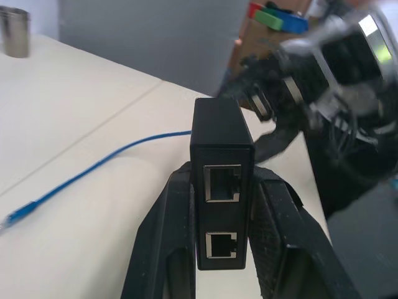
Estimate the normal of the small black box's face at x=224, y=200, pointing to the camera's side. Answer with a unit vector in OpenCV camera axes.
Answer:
[-0.06, 0.35, -0.94]
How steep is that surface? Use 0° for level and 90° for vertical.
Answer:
77 degrees
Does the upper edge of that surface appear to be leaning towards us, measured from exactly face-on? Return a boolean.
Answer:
true
